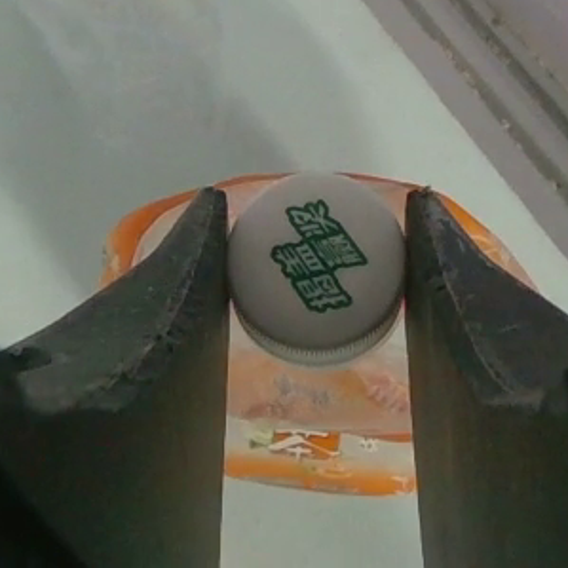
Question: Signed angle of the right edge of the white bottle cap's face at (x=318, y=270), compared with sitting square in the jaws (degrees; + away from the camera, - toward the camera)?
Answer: 3

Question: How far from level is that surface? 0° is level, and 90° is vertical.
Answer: 4°

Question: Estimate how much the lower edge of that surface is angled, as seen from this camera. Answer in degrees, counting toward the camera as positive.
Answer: 17

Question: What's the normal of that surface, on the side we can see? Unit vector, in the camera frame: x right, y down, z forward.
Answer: [-0.01, -0.27, -0.96]

